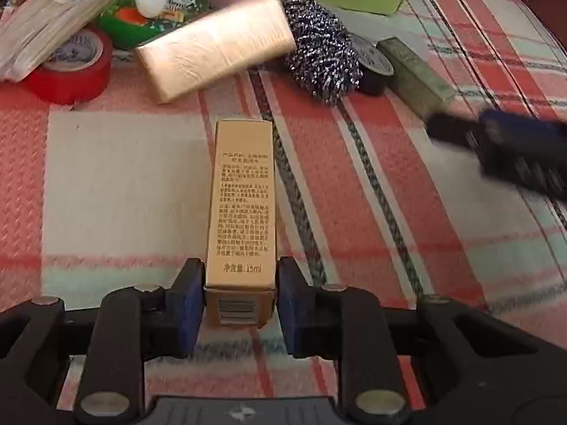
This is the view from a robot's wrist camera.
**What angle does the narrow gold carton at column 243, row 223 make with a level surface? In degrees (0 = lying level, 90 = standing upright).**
0 degrees.

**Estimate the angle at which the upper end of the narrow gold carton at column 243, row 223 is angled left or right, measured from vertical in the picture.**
3 degrees right.

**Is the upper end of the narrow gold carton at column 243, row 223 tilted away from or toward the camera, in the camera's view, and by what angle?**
33 degrees away from the camera.

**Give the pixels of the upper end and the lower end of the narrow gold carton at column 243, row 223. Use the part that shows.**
column 248, row 118 and column 238, row 327

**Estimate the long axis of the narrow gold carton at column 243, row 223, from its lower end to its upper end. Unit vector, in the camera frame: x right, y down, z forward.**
(-0.01, -0.84, 0.54)

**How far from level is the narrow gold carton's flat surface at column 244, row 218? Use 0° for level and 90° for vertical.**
14 degrees.

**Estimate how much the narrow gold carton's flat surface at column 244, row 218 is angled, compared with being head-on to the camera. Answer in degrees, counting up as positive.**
33

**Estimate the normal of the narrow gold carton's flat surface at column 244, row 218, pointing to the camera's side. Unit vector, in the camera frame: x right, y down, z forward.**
(0.08, -0.55, -0.83)

